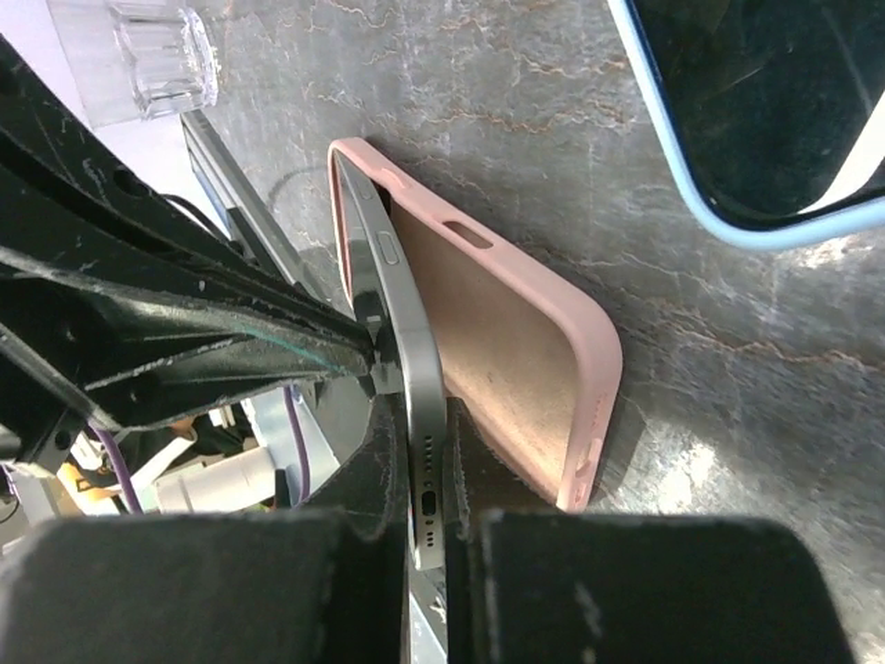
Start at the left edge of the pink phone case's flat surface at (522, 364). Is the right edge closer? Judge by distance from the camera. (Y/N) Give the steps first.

Normal (right, down, forward): (-0.86, 0.38, -0.35)
Result: Y

